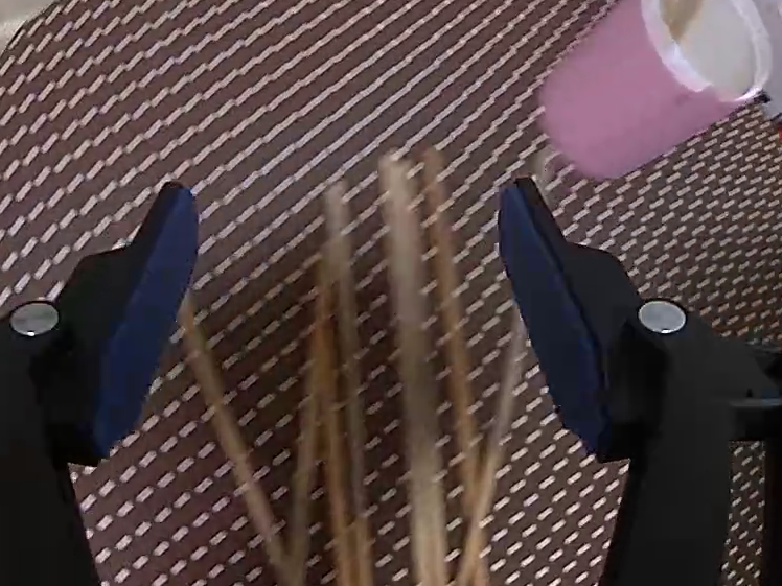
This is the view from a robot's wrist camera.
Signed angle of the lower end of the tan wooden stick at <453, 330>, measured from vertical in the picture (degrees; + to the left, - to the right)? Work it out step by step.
Ends: lower <473, 510>; upper <428, 148>
Result: -7
